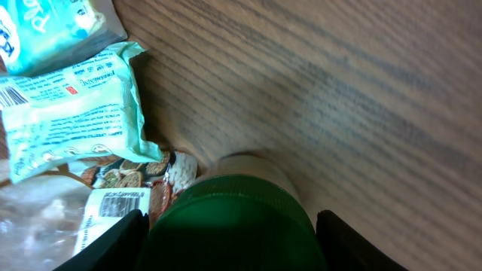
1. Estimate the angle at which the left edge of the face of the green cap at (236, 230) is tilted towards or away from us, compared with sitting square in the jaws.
1° away
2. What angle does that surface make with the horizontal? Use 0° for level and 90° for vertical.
8°
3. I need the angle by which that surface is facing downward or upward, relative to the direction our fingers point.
24° up
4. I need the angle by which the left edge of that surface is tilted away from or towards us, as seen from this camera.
2° away
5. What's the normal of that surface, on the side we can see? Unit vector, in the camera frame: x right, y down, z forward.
(-0.01, 0.01, -1.00)
